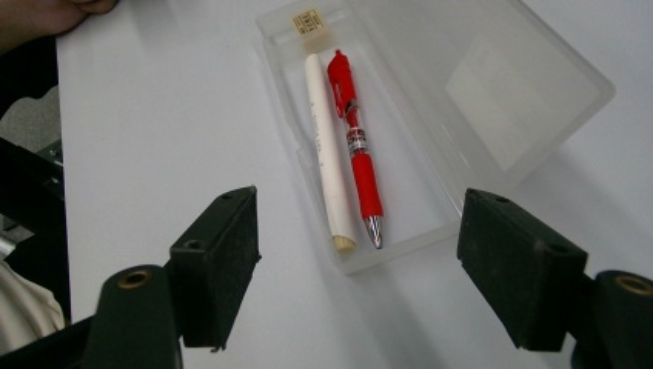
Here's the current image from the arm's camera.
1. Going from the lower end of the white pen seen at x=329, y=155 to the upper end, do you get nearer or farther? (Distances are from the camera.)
farther
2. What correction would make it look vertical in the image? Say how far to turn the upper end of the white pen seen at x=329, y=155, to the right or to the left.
turn it 10° right
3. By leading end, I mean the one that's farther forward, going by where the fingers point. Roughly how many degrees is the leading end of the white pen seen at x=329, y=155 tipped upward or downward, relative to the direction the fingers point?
42° up
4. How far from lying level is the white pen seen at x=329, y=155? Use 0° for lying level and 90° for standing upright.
0°
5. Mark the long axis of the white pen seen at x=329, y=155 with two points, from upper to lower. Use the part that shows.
x=311, y=54 and x=346, y=251
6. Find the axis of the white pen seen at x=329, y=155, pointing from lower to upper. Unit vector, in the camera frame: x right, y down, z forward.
[-0.14, -0.86, 0.49]
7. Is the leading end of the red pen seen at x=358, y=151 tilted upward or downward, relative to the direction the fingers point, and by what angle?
43° up
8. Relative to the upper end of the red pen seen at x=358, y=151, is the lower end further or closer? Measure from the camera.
closer
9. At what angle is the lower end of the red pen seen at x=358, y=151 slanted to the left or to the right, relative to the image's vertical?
13° right
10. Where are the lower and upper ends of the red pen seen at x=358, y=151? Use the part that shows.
x=380, y=248 and x=335, y=50
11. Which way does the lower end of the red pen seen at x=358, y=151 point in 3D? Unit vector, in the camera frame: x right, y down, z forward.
[0.14, 0.87, -0.48]
